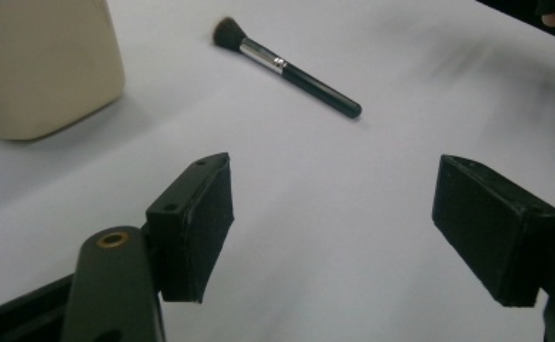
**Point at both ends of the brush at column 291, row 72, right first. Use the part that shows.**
column 359, row 113 and column 216, row 27

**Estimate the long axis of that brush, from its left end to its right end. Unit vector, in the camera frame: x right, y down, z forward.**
x=0.79, y=0.55, z=-0.26

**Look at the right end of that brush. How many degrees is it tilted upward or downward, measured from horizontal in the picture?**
downward by 31 degrees

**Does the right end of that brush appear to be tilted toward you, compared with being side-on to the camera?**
yes

